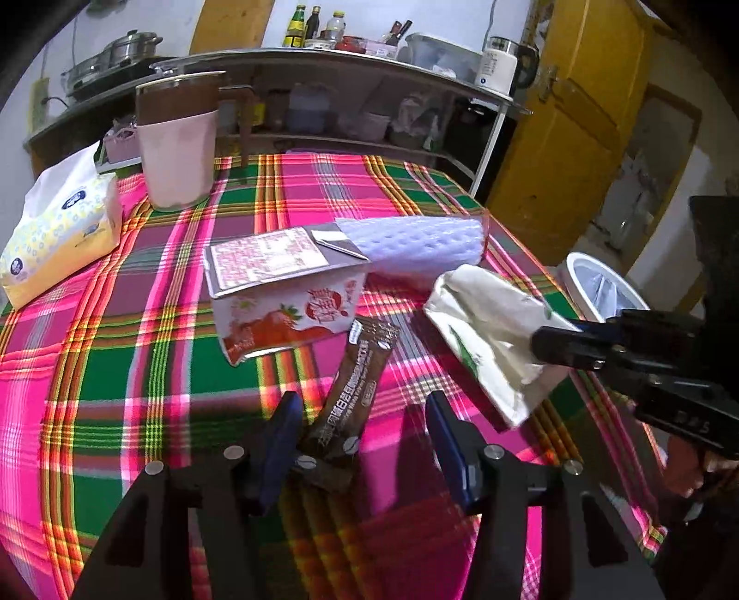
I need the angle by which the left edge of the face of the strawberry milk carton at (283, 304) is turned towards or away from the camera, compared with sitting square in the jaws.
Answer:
29° towards the camera
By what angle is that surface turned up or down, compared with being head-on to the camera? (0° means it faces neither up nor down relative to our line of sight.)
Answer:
47° down
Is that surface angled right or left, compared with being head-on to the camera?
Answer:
right
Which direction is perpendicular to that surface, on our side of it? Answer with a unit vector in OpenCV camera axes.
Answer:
[0.49, 0.69, -0.54]
